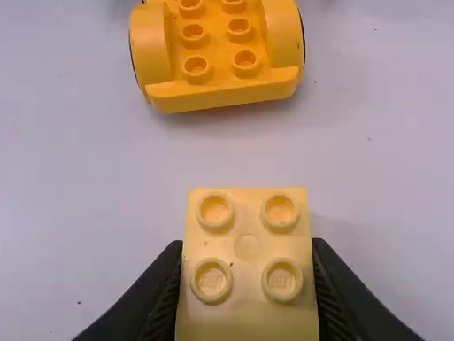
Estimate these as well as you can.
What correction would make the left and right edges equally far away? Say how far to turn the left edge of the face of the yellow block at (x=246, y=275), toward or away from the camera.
Turn it toward the camera by 2°.
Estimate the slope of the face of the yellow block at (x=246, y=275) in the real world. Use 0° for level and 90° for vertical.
1°.
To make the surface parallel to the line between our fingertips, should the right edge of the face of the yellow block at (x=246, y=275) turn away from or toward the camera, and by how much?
Turn it away from the camera by 1°.
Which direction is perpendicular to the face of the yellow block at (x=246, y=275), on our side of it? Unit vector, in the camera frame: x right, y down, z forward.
(-0.08, -0.40, -0.91)
